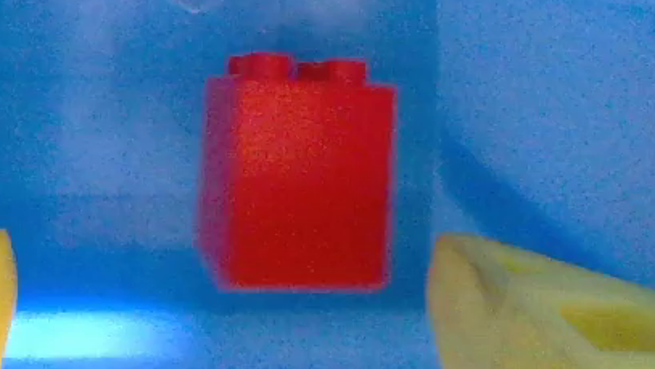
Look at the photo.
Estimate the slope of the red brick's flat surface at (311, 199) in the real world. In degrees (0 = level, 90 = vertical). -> 11°
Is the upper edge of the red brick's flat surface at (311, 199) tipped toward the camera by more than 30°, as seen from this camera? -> no
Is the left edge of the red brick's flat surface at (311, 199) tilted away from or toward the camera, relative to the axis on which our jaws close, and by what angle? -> 3° toward
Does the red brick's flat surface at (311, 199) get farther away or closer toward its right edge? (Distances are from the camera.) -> farther away
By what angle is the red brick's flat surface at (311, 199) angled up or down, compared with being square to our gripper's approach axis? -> 26° up
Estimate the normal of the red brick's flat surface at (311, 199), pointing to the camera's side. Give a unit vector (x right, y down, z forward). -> [0.21, 0.23, -0.95]
